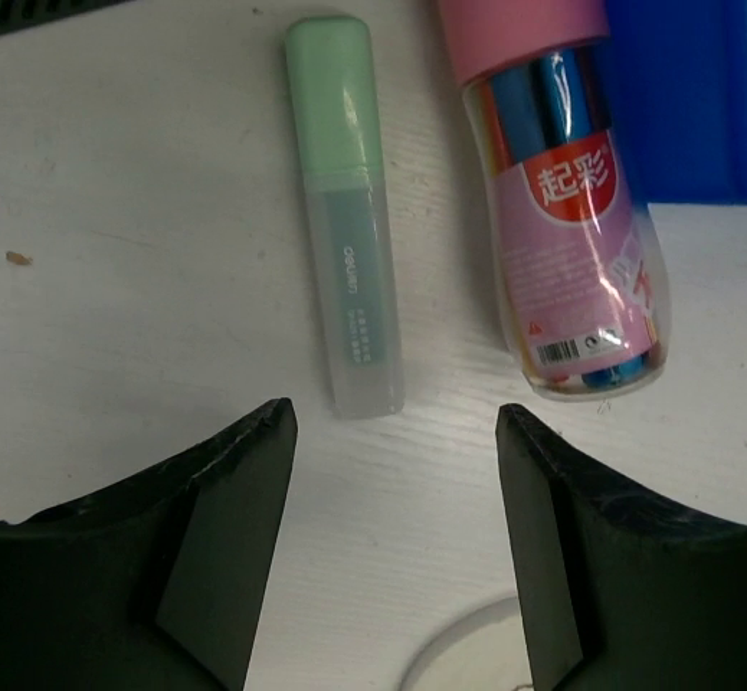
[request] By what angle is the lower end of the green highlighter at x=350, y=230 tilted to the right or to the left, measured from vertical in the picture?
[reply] to the right by 7 degrees
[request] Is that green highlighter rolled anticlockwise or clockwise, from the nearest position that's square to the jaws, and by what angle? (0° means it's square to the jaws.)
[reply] anticlockwise by 6 degrees
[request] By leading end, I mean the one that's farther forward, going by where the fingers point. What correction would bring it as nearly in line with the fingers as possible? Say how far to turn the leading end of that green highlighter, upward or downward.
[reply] turn it downward by 57 degrees
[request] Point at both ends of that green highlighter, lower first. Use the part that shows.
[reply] x=374, y=417 and x=323, y=17
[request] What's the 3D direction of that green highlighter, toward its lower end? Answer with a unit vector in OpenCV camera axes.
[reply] [0.12, 0.95, 0.29]
